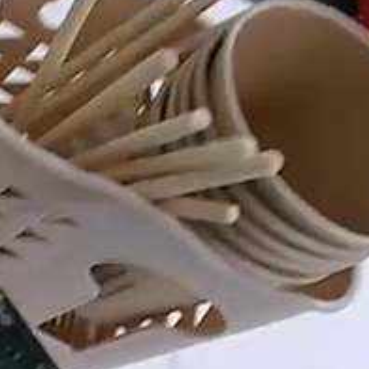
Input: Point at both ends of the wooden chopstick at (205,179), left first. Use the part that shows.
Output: (132,194) and (283,162)
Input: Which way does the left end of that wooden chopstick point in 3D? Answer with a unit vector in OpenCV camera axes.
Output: [-0.82, 0.19, 0.55]
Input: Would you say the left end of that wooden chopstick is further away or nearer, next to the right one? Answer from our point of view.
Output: further away
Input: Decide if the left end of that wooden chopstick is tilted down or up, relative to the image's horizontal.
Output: down
